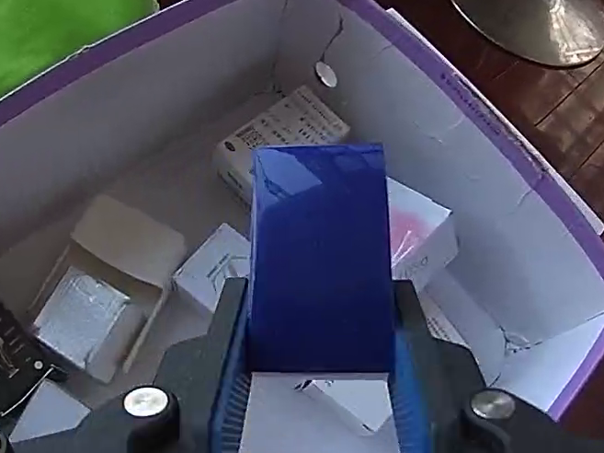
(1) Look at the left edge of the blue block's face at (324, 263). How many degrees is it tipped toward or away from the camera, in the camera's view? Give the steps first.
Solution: Normal (right, down, forward): [-0.09, -0.23, -0.97]
Result: away by 3 degrees
